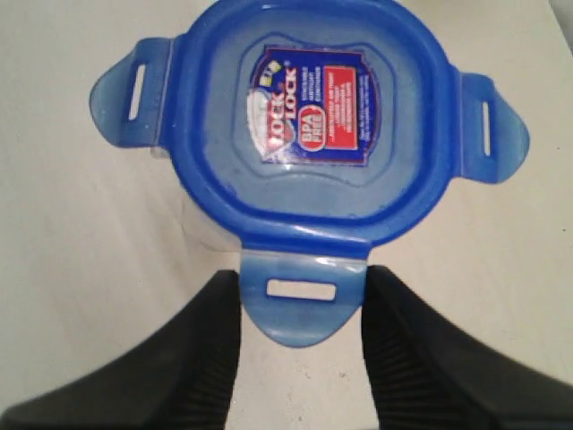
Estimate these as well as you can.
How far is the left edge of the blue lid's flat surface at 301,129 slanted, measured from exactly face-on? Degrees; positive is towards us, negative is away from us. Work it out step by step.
Normal (right, down, forward): [0.20, -0.11, -0.97]
Result: 14

